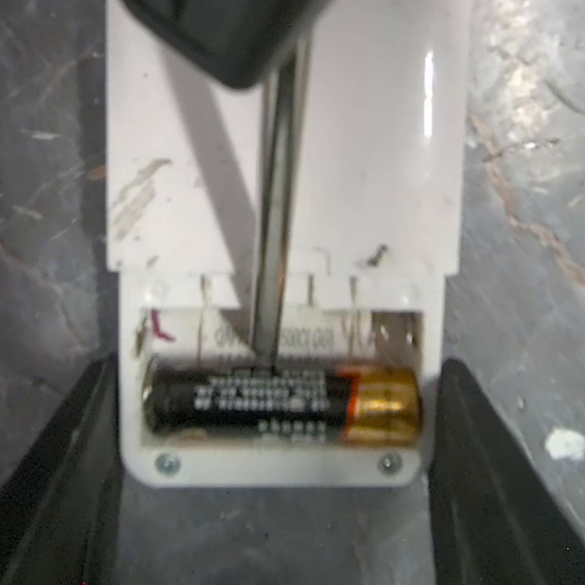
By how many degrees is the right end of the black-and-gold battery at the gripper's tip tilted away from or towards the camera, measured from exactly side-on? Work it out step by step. Ends: right (421, 411); left (143, 398)
Axis, left to right (right, down, forward): x=1.00, y=0.04, z=0.06
Result: 3 degrees away
